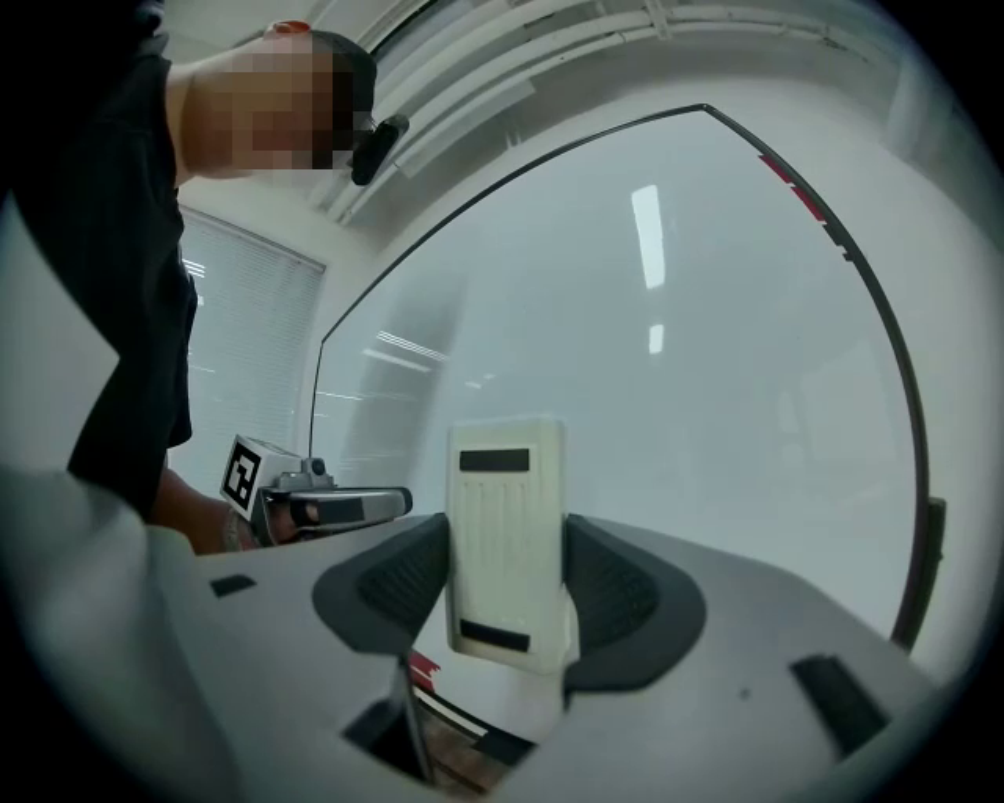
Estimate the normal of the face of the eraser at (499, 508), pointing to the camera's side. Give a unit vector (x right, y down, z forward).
[-0.30, -0.37, -0.88]
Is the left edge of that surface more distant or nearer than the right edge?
More distant.
